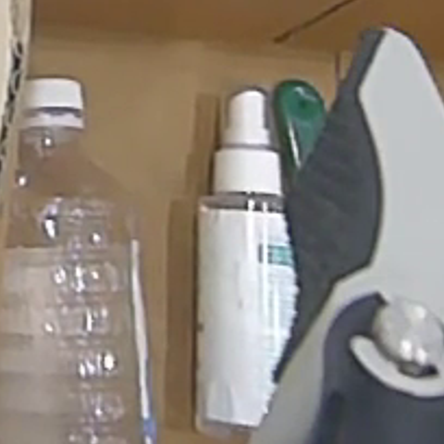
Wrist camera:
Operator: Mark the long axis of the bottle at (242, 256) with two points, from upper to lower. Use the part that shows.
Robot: (251, 89) and (231, 432)
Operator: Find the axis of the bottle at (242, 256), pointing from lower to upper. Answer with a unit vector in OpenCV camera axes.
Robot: [0.09, -0.99, 0.10]
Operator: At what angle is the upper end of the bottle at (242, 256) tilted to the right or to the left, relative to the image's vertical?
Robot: 3° to the right
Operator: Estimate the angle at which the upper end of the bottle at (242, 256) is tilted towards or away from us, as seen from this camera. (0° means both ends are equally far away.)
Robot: 4° away from us
